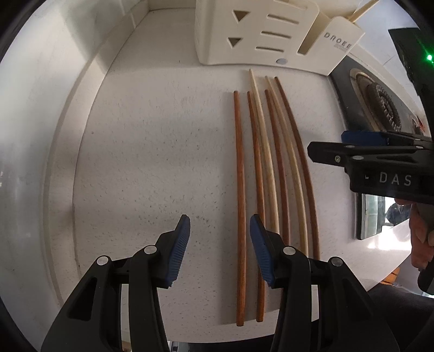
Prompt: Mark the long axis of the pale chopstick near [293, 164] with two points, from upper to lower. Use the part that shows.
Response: [267, 76] and [304, 256]

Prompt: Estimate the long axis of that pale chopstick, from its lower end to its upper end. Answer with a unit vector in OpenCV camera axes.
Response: [-0.13, -0.98, 0.18]

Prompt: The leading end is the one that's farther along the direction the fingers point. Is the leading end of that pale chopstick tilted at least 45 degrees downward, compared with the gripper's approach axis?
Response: no

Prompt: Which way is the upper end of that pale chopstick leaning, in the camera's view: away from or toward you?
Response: away from me

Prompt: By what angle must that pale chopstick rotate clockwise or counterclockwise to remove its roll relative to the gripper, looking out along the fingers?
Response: turn it 8 degrees clockwise

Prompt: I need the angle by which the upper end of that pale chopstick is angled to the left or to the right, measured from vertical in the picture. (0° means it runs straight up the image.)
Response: 12 degrees to the left

